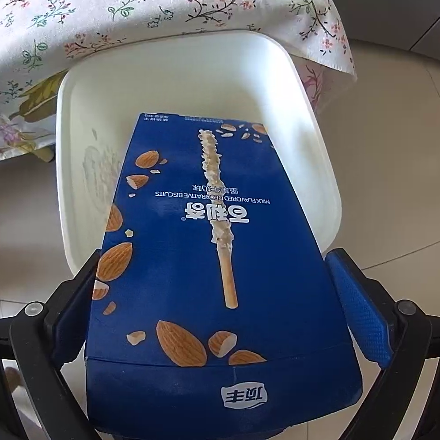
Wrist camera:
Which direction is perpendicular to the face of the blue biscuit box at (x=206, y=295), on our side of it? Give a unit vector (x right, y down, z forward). x=0.13, y=-0.66, z=-0.74
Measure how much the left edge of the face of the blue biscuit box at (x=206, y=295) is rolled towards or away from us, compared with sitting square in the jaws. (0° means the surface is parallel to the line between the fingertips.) Towards us by 7°.
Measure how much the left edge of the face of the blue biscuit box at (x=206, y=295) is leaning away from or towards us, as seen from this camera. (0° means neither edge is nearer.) Towards us by 6°.
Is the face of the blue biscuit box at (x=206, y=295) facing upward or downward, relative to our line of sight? Upward.
